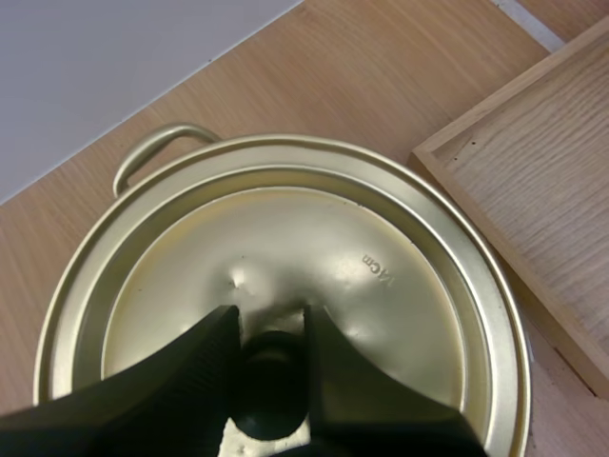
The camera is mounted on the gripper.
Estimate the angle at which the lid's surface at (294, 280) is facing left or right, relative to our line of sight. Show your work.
Normal (right, down, forward): [-0.05, -0.11, -0.99]
Result: 5° left.

